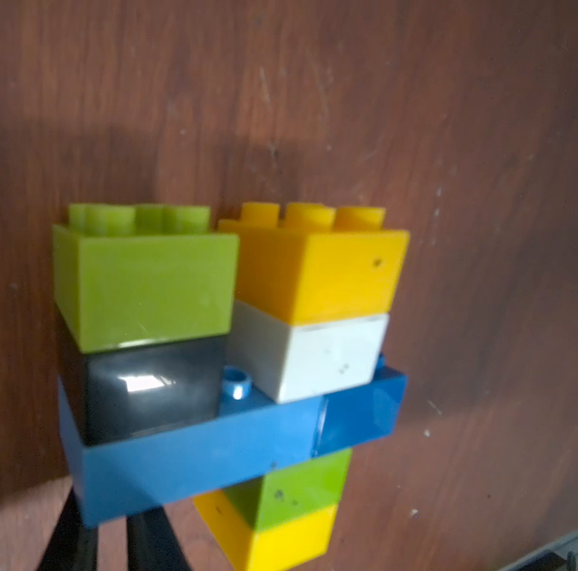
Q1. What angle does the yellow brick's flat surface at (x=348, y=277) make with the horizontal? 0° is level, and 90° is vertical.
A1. 4 degrees.

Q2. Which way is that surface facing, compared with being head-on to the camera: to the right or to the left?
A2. Right.

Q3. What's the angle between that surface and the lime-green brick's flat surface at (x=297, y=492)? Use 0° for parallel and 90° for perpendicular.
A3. 0 degrees.

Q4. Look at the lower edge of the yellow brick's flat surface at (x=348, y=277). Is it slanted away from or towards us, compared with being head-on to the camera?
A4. Away.

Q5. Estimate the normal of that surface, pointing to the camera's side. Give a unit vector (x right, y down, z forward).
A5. (0.69, 0.21, -0.70)

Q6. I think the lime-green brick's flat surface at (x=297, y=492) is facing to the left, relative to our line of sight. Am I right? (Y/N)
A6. N

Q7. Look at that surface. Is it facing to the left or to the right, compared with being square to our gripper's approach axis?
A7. Right.

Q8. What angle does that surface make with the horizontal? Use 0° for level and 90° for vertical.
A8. 4 degrees.

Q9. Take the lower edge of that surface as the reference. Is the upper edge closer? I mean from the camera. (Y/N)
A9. Y

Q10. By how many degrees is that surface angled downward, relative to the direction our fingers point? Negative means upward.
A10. -14

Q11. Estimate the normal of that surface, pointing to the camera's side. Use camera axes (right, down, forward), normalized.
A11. (0.69, 0.21, -0.69)

